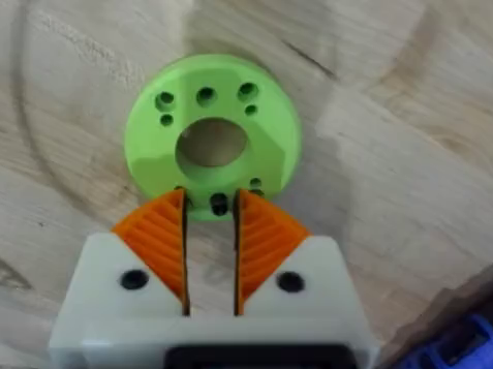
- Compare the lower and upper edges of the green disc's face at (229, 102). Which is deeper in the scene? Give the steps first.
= Normal (right, down, forward): x=0.10, y=0.51, z=-0.85
Result: The lower edge.
